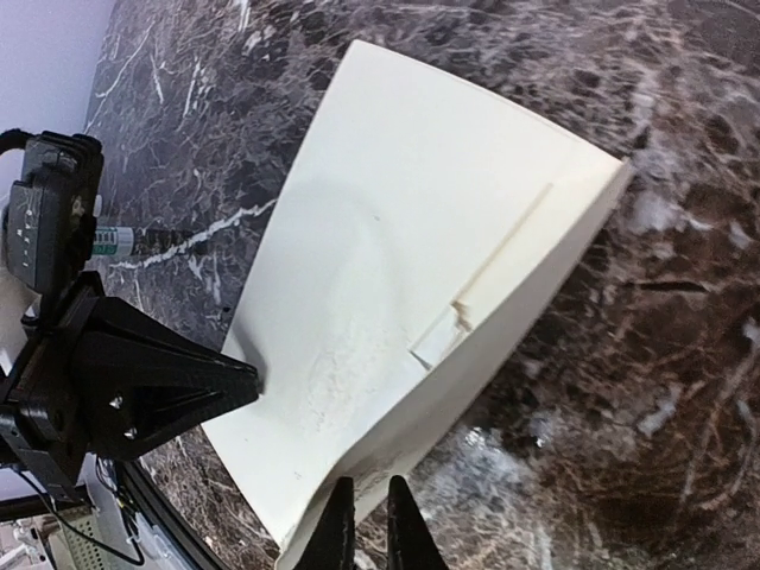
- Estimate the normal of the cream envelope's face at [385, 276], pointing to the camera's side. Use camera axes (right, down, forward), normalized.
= [-0.61, 0.01, -0.79]
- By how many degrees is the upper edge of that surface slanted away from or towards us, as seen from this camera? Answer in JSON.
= {"direction": "away", "degrees": 1}
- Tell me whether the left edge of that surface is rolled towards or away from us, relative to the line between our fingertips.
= Away
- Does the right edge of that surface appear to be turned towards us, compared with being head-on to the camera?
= Yes
